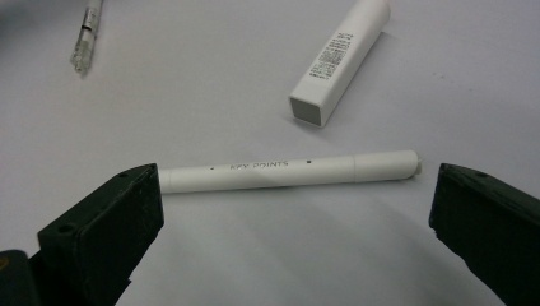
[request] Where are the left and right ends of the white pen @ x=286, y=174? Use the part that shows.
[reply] x=158, y=182 and x=421, y=165
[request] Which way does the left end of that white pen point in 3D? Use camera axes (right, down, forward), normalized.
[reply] (-0.98, 0.08, 0.19)
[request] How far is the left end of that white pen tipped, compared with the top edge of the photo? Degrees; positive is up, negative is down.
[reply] -4
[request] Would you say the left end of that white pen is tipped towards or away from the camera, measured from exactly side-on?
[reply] Away.
